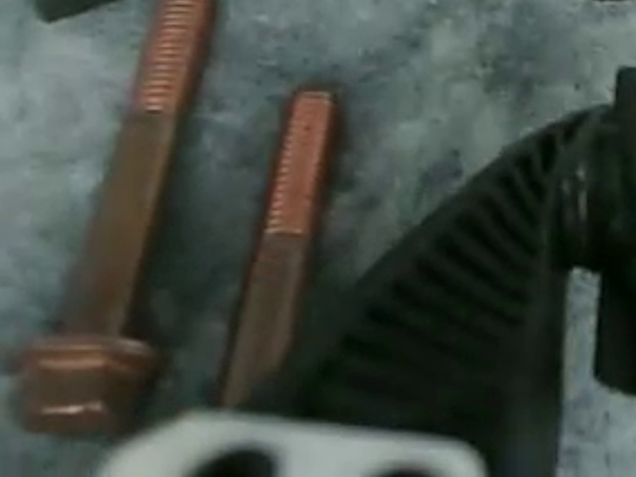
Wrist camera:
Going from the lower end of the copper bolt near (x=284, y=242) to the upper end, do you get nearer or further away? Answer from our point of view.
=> Further away.
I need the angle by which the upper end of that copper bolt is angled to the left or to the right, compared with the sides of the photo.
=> To the right by 13 degrees.
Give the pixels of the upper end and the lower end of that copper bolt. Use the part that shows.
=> (x=319, y=91) and (x=246, y=408)
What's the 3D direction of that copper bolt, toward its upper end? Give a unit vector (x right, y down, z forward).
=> x=0.14, y=-0.92, z=0.36
